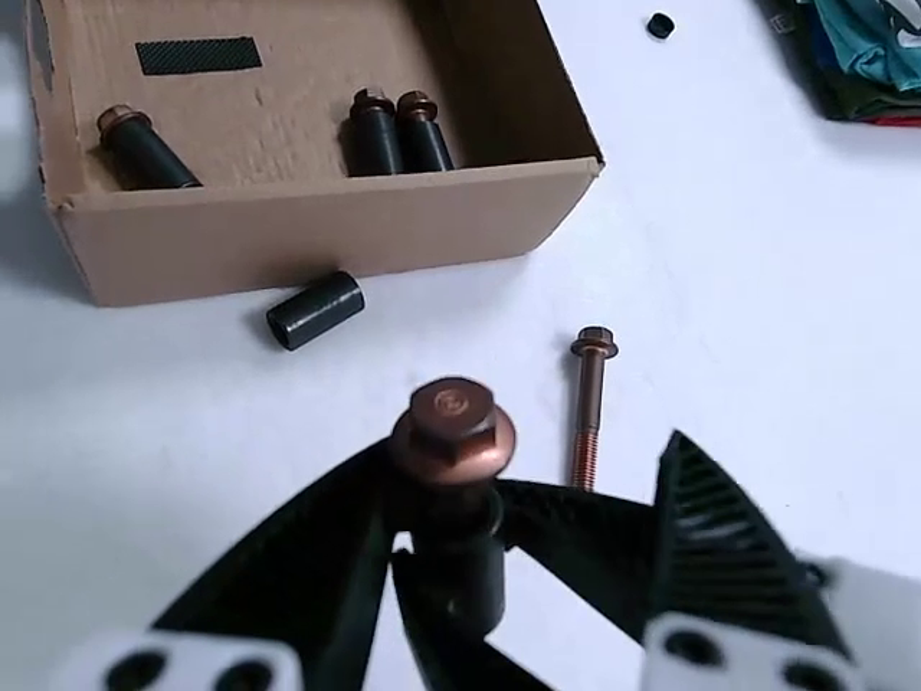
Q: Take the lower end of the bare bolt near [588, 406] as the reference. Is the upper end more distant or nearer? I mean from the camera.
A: More distant
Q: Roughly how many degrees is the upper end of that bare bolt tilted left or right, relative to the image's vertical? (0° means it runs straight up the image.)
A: Right by 5°
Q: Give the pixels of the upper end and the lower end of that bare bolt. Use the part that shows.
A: [595, 325] and [581, 489]
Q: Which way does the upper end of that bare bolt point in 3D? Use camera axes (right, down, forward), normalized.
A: [0.15, -0.93, 0.34]
